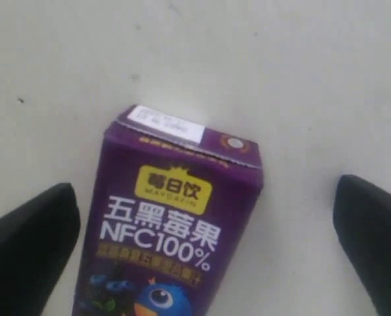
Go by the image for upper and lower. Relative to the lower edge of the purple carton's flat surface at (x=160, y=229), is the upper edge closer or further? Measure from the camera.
Closer

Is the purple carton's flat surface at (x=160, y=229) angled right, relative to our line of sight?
No

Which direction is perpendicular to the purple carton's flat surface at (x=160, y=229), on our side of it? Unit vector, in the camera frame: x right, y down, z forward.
(-0.14, 0.38, -0.91)

